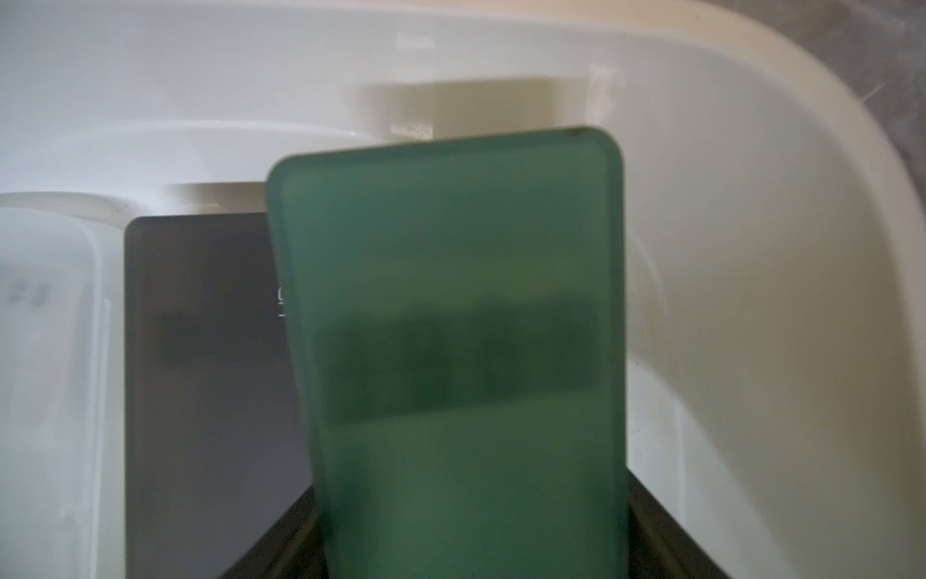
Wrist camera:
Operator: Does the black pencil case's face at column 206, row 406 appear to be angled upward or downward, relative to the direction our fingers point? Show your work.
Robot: Normal (right, down, forward): (-0.07, -0.04, -1.00)
Fingers: (0.03, -0.44, 0.90)
Result: Upward.
